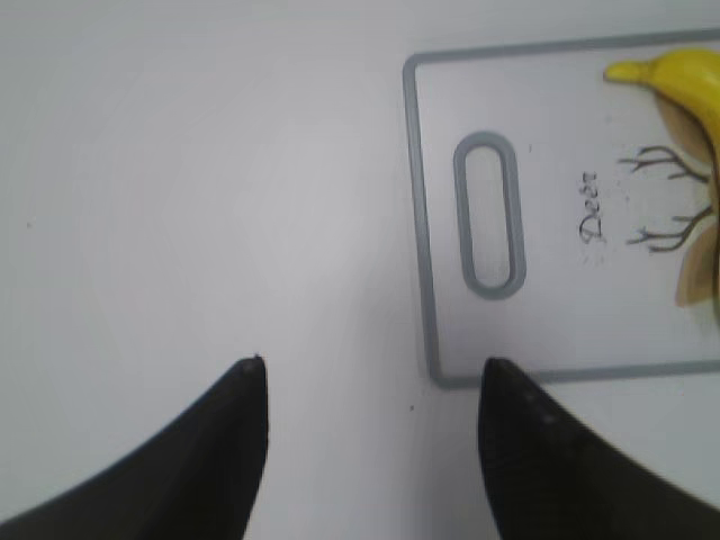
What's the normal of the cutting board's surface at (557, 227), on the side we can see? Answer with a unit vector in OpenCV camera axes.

x=-0.03, y=0.04, z=-1.00

